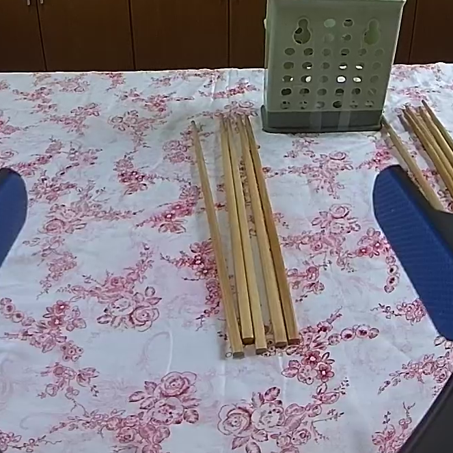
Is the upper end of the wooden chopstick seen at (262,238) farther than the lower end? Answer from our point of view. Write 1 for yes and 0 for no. 1
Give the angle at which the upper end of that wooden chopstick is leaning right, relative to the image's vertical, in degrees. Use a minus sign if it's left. -10
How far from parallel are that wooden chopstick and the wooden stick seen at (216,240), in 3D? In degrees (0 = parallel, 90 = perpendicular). 5 degrees.
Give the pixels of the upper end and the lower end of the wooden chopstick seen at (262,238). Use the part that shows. (242,129) and (282,347)
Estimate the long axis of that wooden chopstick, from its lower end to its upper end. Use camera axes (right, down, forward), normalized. (-0.07, -0.71, 0.70)
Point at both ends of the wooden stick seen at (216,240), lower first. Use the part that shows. (239,356) and (193,121)
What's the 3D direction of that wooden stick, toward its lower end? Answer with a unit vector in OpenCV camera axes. (0.16, 0.69, -0.70)
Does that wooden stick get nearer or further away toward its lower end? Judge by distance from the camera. Nearer.
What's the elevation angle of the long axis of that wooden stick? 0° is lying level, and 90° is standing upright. 1 degree.
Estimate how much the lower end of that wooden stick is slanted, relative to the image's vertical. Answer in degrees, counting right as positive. 11
